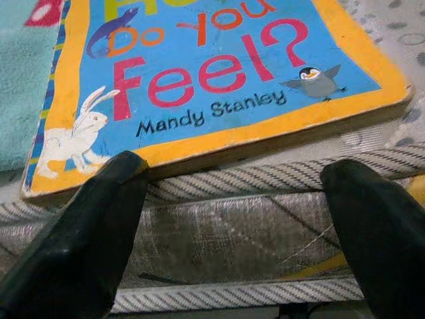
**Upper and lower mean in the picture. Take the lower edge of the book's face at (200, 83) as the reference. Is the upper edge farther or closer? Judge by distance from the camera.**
Farther.

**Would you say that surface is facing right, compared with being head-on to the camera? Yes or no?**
No.

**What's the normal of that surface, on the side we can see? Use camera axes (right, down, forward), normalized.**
[-0.18, -0.50, -0.85]

